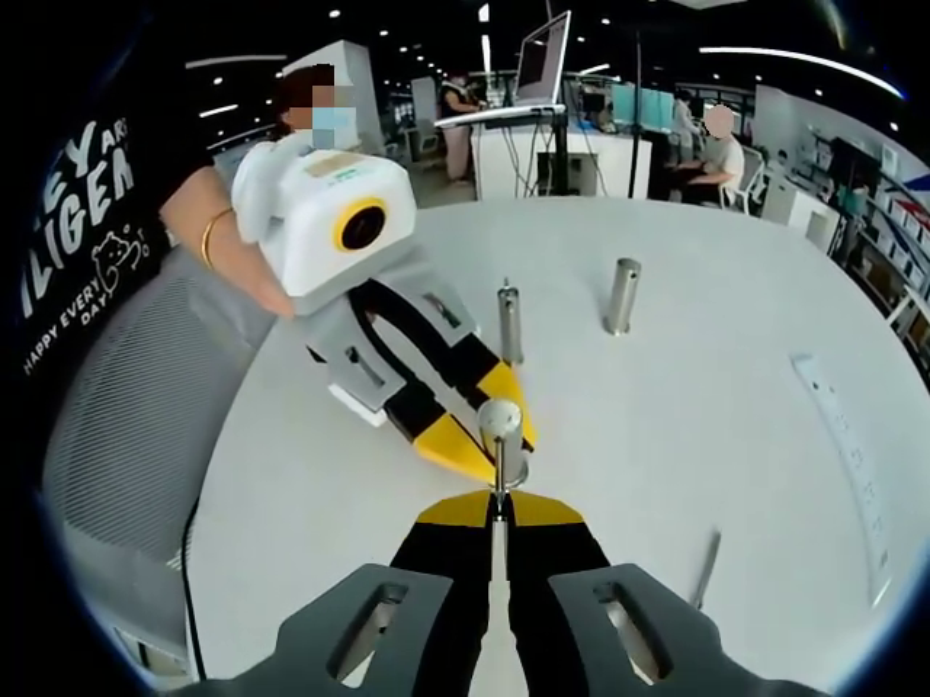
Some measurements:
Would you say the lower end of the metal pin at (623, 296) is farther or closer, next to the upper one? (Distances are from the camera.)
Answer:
Farther.
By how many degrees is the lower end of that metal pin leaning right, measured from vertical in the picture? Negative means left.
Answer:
-13
